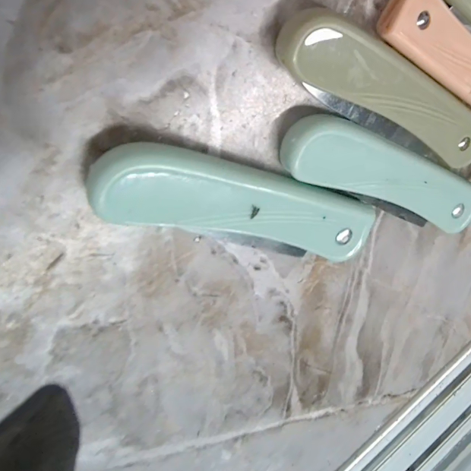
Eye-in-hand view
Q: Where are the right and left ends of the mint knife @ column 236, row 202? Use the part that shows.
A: column 372, row 234 and column 89, row 168
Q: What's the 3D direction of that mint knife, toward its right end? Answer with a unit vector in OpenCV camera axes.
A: x=0.85, y=0.16, z=0.51
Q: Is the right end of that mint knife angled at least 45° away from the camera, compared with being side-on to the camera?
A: nope
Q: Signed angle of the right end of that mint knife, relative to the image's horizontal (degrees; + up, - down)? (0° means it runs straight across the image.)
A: -13
